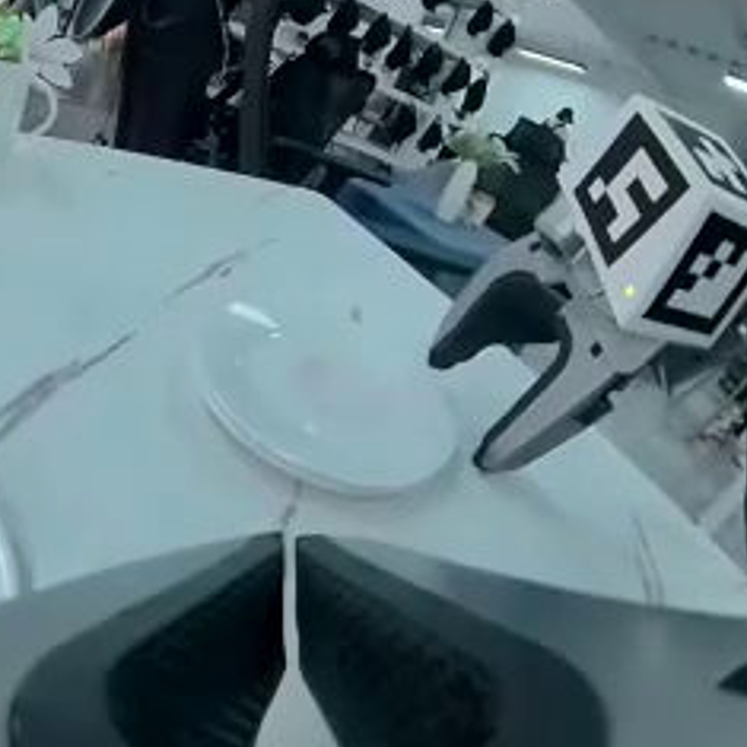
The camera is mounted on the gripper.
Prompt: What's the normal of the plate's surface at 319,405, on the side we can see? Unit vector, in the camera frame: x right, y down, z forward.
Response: [0.41, -0.78, -0.48]

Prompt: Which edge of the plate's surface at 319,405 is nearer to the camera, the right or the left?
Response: Left.

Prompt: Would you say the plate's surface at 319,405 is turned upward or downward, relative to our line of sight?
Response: Up.

